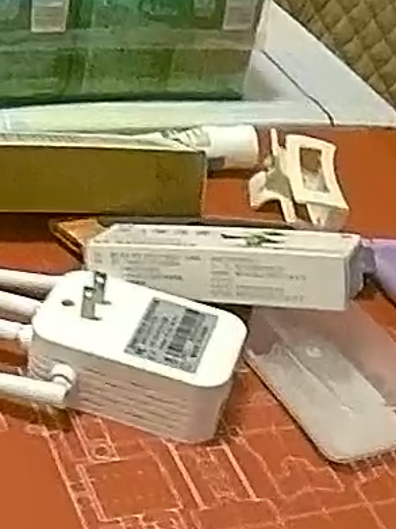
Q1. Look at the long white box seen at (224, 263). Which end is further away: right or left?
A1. Left.

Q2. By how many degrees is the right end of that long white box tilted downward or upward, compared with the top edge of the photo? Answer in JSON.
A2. {"direction": "down", "degrees": 6}

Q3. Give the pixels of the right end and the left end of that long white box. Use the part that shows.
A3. (363, 278) and (84, 251)

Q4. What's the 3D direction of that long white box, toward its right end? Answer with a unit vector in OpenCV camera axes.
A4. x=0.94, y=0.08, z=-0.33

